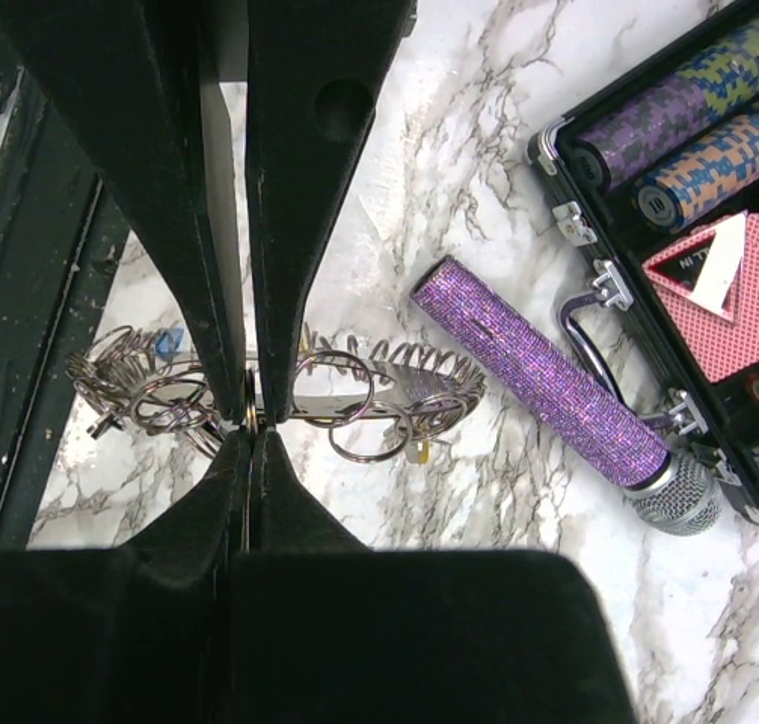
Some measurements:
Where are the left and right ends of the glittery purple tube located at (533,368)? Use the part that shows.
(429,271) and (650,478)

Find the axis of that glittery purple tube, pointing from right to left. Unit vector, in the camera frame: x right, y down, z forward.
x=-0.72, y=-0.67, z=-0.16

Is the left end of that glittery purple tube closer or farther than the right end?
Closer.

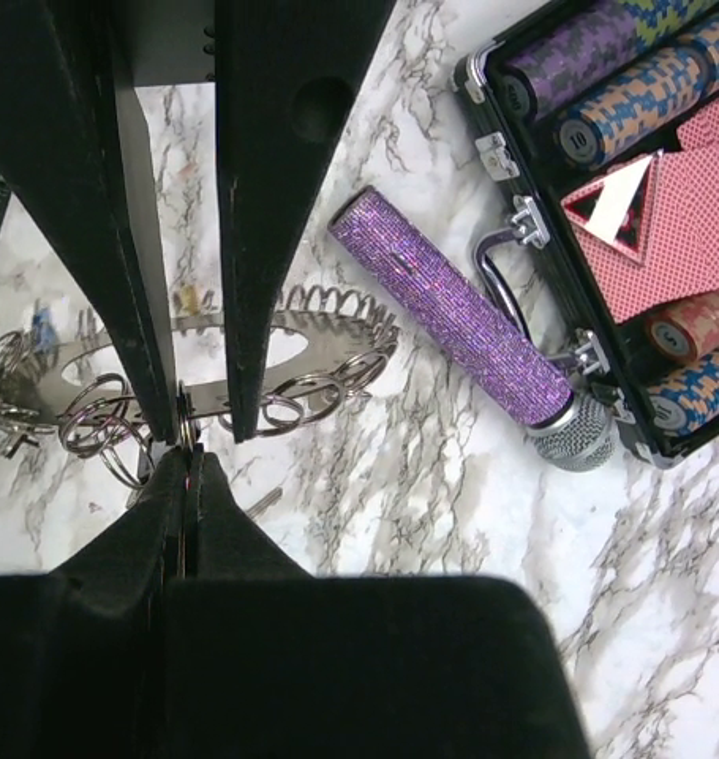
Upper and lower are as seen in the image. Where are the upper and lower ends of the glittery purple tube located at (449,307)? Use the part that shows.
(349,203) and (555,418)

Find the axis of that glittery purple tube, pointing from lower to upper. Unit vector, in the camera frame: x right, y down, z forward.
x=-0.67, y=-0.66, z=-0.34

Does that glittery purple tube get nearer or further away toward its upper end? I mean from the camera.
Nearer.

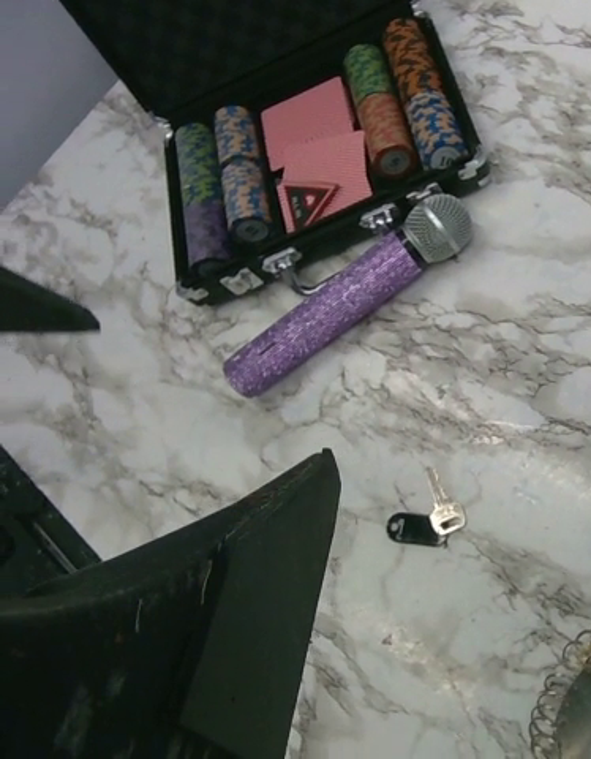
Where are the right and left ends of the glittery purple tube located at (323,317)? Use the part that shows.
(409,251) and (233,386)

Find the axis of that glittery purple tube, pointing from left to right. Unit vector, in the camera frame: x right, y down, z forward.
x=0.74, y=-0.60, z=-0.30

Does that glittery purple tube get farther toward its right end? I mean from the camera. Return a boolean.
False

